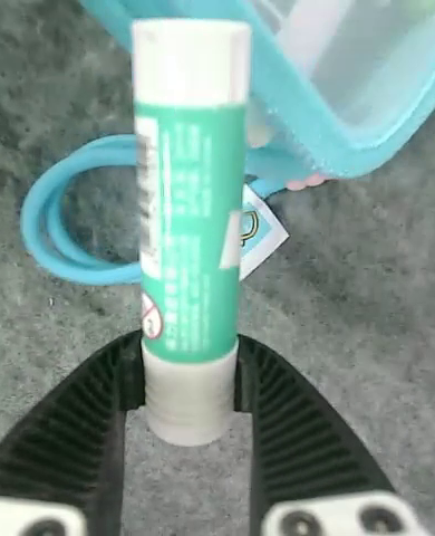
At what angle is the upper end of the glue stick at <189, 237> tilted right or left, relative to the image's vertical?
1 degree right.

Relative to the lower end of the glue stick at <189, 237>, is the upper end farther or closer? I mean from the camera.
Closer.

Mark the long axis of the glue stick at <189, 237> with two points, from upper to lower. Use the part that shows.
<194, 18> and <184, 446>

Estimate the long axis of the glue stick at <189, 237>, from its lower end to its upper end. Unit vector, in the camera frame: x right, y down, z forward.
(0.05, -0.90, -0.43)

